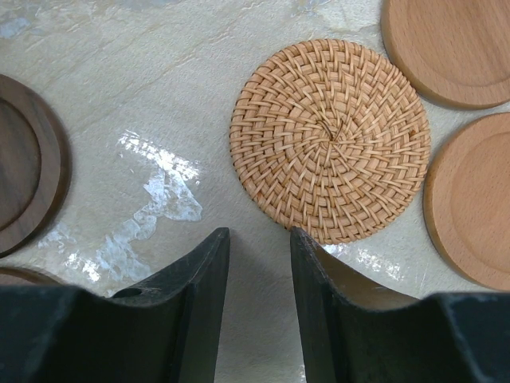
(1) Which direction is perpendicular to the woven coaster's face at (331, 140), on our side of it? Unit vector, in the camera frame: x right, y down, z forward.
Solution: [0.04, -0.04, -1.00]
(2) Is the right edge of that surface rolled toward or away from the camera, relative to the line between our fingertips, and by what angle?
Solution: away from the camera by 3°
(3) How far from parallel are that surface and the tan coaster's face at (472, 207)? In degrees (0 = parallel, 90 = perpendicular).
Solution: 1°
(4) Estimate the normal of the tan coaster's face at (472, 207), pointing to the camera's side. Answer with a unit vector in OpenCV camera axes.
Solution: [0.05, -0.04, -1.00]
